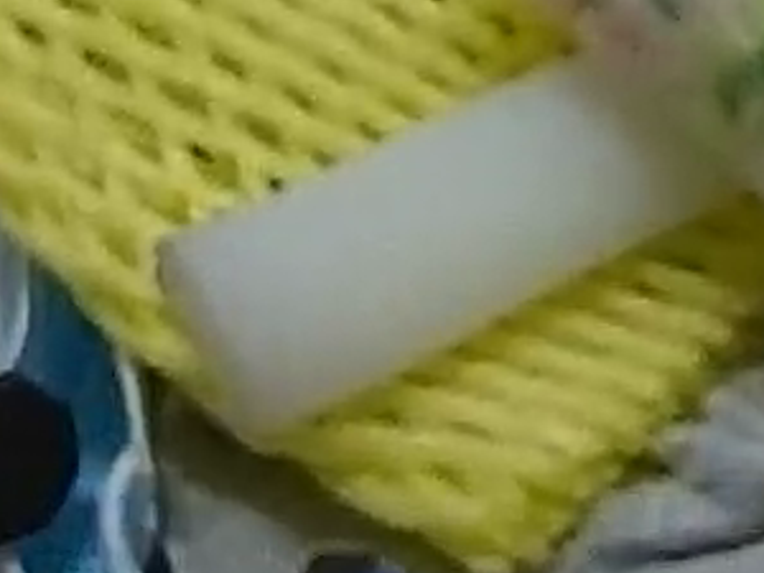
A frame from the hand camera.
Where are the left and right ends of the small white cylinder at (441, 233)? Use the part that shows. (185, 360) and (698, 108)
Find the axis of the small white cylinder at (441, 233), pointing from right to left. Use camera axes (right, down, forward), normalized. [-0.86, 0.43, -0.29]
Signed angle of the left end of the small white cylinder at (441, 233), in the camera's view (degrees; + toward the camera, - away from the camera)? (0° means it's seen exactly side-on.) 20
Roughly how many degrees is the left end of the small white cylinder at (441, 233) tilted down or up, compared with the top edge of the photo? 26° down.
